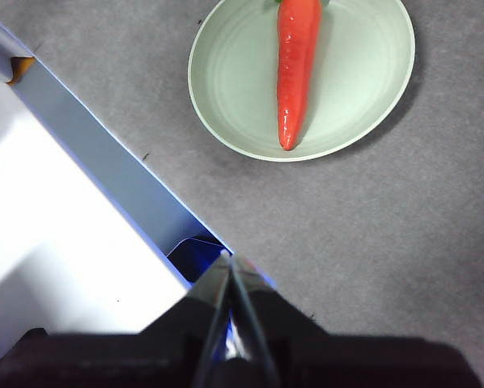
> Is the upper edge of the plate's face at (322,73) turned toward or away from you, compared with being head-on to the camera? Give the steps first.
Normal (right, down, forward): x=-0.26, y=-0.24, z=-0.93
Result: Away from me.
